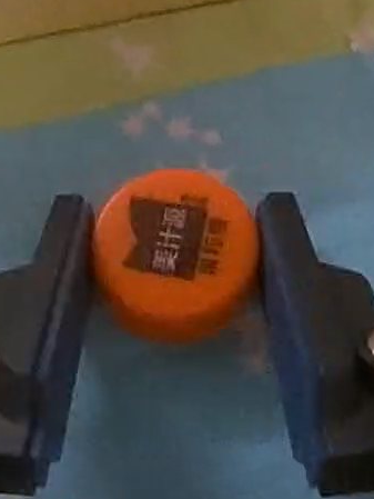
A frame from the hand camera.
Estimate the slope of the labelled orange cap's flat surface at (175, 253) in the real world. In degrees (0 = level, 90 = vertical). 2°.
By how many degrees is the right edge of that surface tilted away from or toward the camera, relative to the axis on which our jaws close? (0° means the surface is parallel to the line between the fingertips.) Toward by 1°.
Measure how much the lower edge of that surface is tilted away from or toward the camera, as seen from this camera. Toward by 21°.
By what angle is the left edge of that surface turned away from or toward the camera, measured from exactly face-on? 0°.
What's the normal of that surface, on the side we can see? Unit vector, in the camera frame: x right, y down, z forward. (0.02, -0.36, -0.93)
